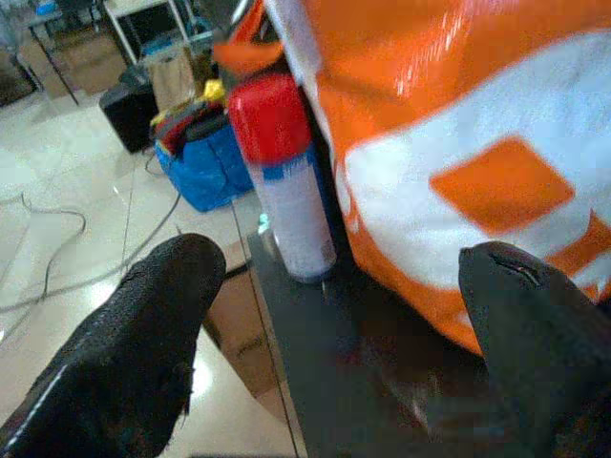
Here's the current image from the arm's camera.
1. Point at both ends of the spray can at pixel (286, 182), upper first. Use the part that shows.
(256, 78) and (315, 281)
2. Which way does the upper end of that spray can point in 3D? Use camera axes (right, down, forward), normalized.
(-0.20, -0.72, -0.66)
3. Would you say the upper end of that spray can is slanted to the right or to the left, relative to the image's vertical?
Left.
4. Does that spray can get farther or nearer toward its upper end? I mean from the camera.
Nearer.
